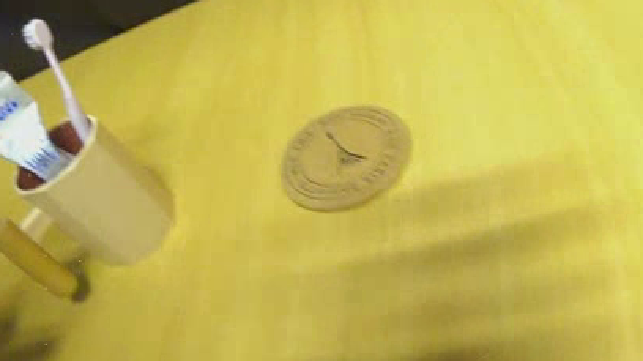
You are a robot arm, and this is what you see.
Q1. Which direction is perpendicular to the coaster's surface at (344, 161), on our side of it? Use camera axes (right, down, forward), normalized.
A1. [-0.37, -0.60, -0.71]

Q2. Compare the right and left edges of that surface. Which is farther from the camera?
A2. the left edge

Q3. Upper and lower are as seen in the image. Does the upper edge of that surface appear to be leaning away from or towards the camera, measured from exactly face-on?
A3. away from the camera

